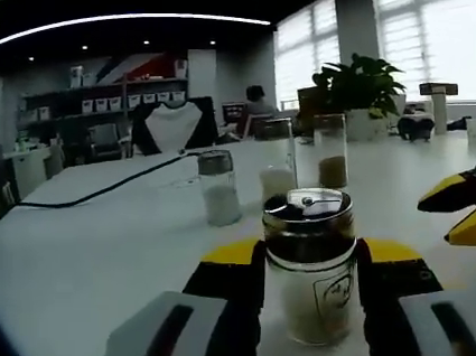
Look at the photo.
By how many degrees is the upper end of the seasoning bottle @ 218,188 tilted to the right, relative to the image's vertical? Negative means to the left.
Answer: -9
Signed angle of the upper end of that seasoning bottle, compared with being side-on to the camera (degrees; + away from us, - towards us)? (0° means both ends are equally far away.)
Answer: -16
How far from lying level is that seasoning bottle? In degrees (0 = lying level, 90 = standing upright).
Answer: 89°.
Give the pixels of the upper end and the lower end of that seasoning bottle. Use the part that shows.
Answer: 212,150 and 225,225
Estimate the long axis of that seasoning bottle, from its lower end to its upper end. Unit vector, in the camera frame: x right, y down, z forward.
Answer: [-0.12, -0.96, -0.24]
